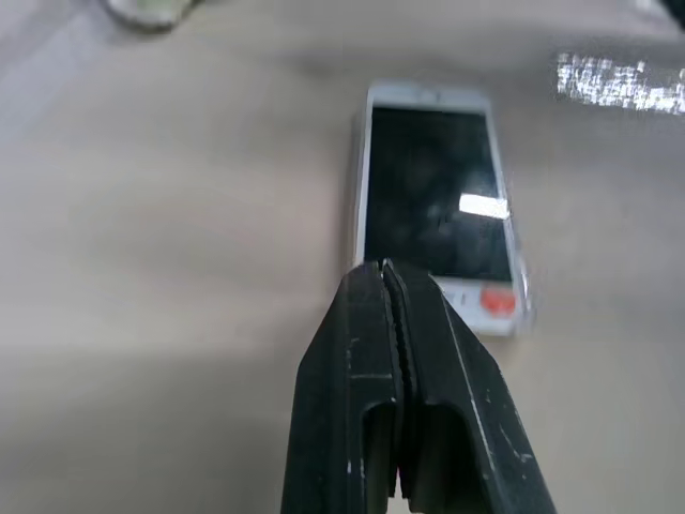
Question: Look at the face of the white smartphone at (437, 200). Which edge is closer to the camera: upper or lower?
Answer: the lower edge

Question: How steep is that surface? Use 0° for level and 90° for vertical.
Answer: 5 degrees

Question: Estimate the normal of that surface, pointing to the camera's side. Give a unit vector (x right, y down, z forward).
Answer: x=0.03, y=-0.51, z=-0.86

